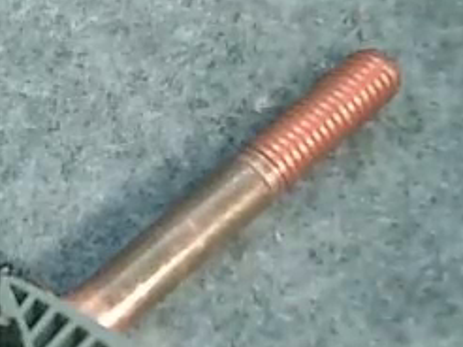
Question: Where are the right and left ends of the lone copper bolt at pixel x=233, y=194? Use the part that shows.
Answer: x=392, y=61 and x=85, y=319

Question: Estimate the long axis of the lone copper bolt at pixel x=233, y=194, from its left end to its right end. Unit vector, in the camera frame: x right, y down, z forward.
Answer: x=0.74, y=-0.63, z=0.24

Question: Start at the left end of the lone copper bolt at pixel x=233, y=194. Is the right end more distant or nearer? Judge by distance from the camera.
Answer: more distant

